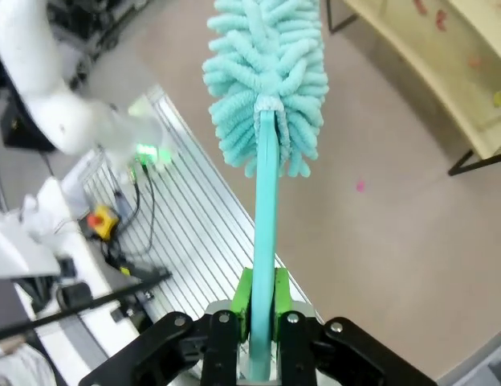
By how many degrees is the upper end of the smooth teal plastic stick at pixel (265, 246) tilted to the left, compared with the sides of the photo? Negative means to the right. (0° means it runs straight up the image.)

-2

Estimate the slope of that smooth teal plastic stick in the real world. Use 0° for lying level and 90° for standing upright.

5°

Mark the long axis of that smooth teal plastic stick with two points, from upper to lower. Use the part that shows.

(269, 111) and (257, 381)

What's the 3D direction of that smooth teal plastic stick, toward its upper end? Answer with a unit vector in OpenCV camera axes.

(0.04, -0.99, 0.09)

